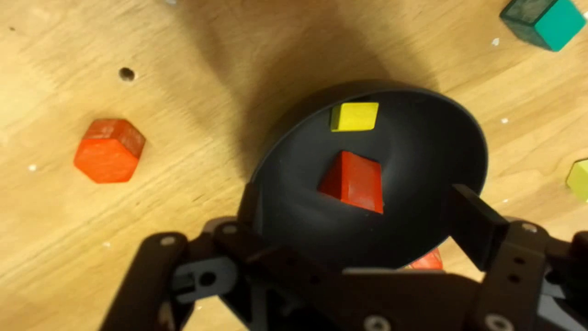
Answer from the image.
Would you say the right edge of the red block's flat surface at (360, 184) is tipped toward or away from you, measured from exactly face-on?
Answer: Away.
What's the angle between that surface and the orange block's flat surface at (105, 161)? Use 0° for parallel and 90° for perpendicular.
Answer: 60°.
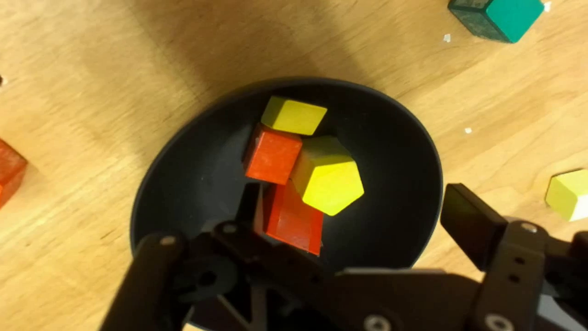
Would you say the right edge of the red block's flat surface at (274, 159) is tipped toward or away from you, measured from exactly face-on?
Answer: Away.
